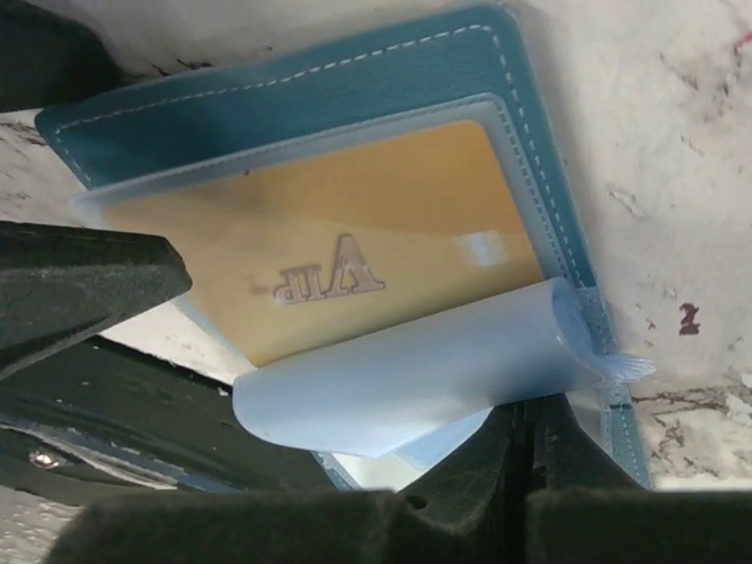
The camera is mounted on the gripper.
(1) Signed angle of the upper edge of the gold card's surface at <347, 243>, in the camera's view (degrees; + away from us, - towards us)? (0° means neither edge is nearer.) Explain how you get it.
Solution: Normal (right, down, forward): (-0.30, 0.62, -0.73)
Result: -37
